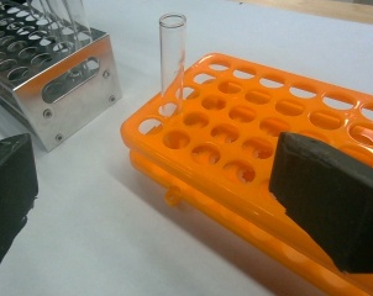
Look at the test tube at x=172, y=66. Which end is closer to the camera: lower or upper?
the upper end
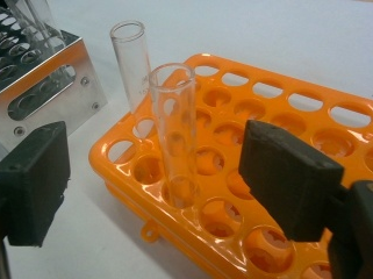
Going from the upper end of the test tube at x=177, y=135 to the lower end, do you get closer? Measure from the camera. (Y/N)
N
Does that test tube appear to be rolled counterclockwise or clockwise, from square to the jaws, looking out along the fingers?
counterclockwise
